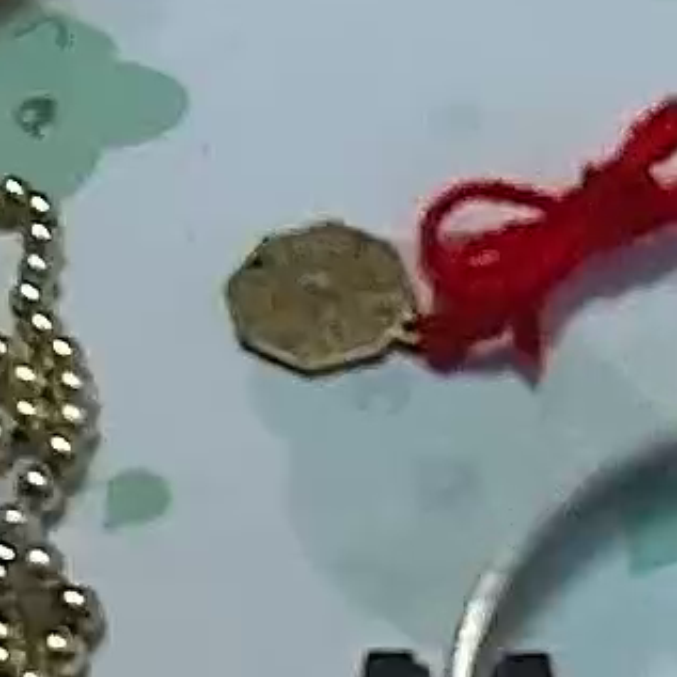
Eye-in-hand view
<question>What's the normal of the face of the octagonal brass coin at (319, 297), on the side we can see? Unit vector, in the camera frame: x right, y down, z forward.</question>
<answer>x=-0.03, y=-0.60, z=-0.80</answer>
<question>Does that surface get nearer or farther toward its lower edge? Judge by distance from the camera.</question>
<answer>nearer</answer>
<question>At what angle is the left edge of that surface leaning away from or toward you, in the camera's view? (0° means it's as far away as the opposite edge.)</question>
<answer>away by 3 degrees</answer>
